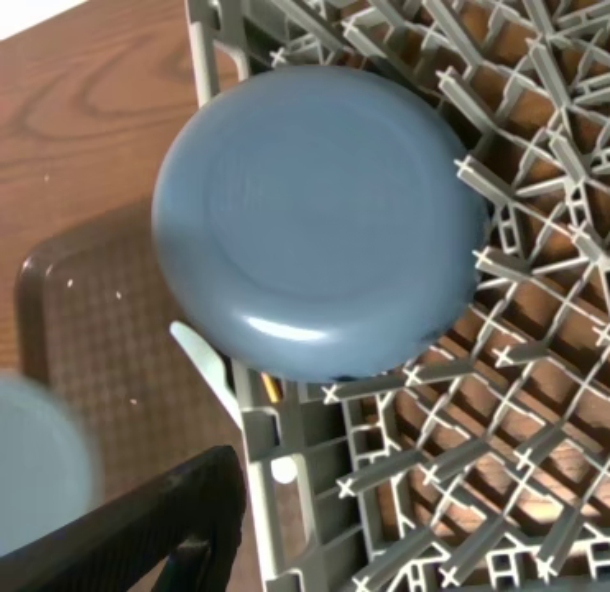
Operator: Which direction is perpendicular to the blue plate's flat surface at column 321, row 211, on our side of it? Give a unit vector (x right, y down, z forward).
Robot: [-0.24, -0.16, -0.96]
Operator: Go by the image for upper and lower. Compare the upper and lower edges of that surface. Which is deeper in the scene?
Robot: upper
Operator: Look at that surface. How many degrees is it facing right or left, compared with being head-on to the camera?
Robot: left by 12 deg
